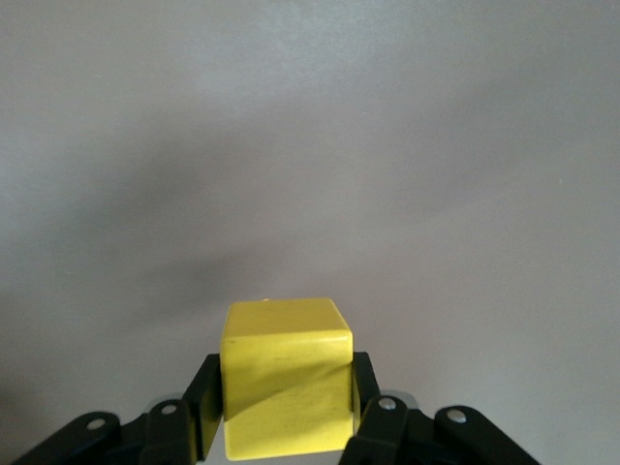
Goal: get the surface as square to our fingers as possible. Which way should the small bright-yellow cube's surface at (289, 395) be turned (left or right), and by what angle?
Turn it left by 7 degrees.

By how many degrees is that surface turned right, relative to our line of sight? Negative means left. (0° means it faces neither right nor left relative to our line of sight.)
5

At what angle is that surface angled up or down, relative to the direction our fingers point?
Up by 3 degrees.

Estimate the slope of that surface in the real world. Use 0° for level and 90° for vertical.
17 degrees.

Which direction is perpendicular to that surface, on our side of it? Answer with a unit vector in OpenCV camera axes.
(0.12, 0.06, -0.99)

